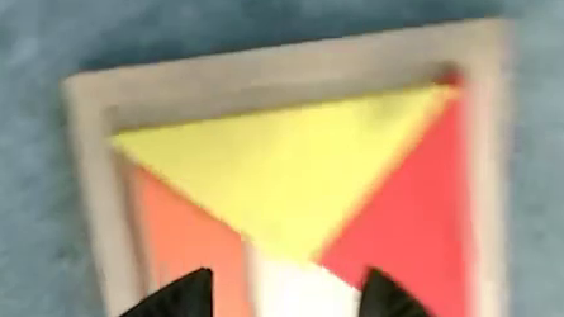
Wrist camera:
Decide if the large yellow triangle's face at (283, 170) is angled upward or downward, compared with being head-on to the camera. Down
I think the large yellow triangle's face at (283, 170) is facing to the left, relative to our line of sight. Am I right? No
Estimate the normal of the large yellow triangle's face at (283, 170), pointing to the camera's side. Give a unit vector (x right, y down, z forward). (0.14, 0.19, -0.97)
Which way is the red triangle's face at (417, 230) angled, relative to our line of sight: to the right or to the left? Right
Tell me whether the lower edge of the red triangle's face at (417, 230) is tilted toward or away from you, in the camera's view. Away
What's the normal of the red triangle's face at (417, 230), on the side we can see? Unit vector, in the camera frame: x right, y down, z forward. (0.17, 0.21, -0.96)
